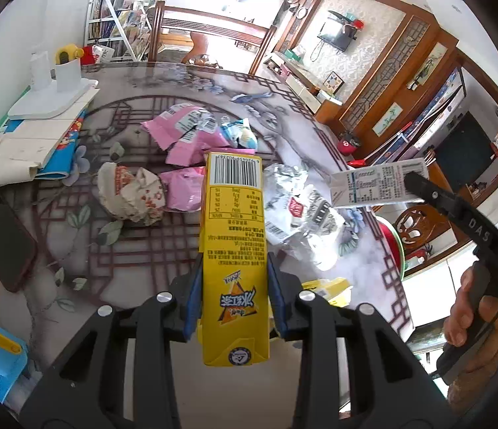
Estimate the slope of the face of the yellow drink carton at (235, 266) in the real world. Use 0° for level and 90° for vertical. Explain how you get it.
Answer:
Normal (right, down, forward): x=0.24, y=-0.34, z=-0.91
Up: x=0.37, y=-0.49, z=-0.79
Result: 14°
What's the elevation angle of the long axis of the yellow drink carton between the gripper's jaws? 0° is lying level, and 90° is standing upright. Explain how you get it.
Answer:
Ends: upper (230, 150); lower (236, 367)
Axis, lower to upper (right, down, forward): x=-0.05, y=-0.94, z=0.33
Up: x=0.37, y=-0.49, z=-0.79
Result: 10°
